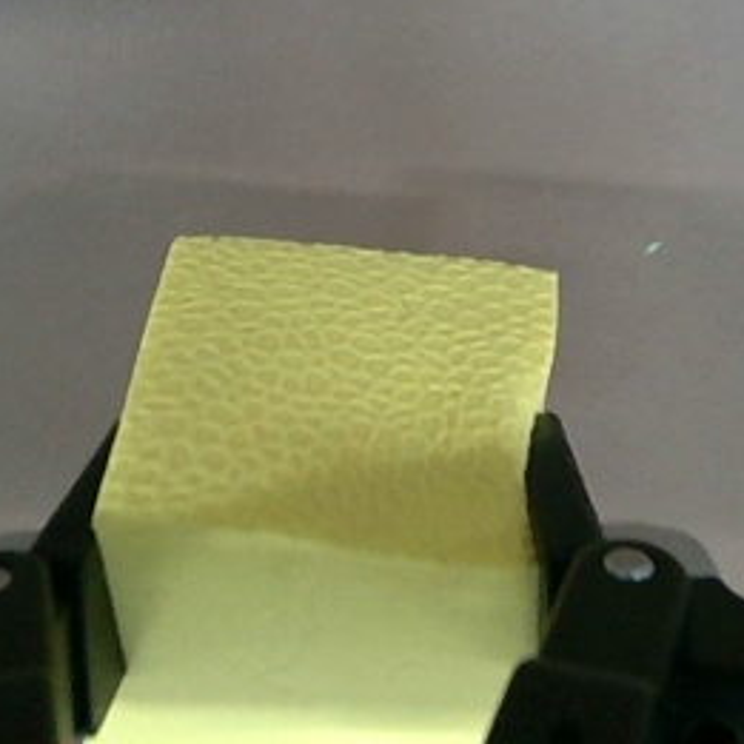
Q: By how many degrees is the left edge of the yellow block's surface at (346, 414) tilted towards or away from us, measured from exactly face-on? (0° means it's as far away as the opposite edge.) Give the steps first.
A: Normal (right, down, forward): (0.06, -0.72, -0.69)
Result: 4° towards
